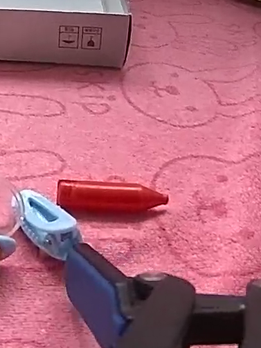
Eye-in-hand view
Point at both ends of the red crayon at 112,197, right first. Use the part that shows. 168,200 and 57,194
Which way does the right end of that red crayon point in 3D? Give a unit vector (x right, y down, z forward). x=0.99, y=0.06, z=0.16
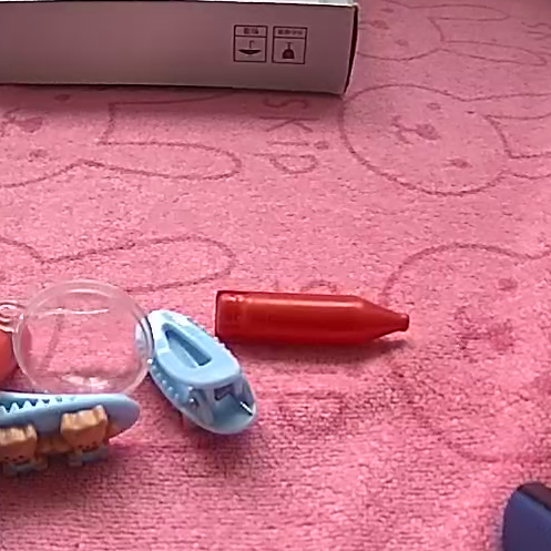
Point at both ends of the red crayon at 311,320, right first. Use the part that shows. 408,324 and 214,315
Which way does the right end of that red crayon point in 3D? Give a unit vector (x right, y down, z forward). x=1.00, y=0.05, z=0.03
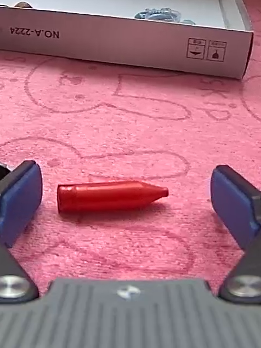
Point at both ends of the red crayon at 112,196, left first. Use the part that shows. 57,200 and 168,191
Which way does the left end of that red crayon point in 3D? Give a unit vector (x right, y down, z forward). x=-0.97, y=0.07, z=-0.23
